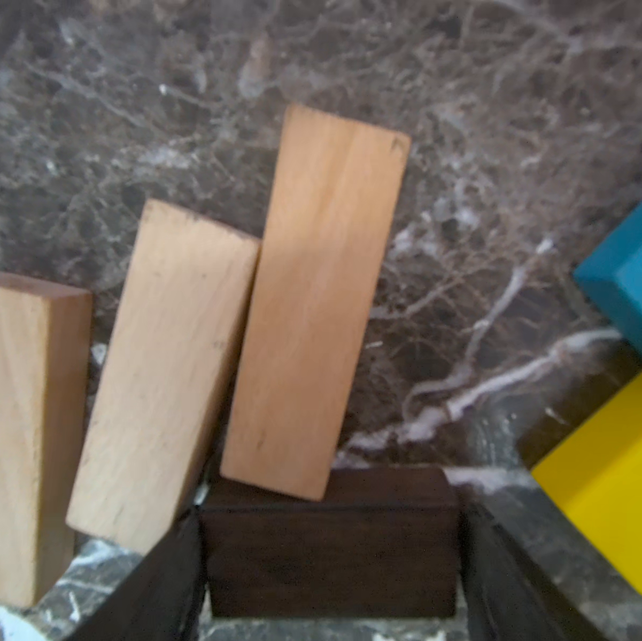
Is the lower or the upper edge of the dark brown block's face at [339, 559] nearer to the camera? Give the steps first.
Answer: Normal (right, down, forward): (-0.08, 0.14, -0.99)
Result: upper
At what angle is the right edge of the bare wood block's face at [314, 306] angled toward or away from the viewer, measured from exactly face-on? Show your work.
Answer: Normal (right, down, forward): (-0.06, 0.17, -0.98)
Result: toward by 5°
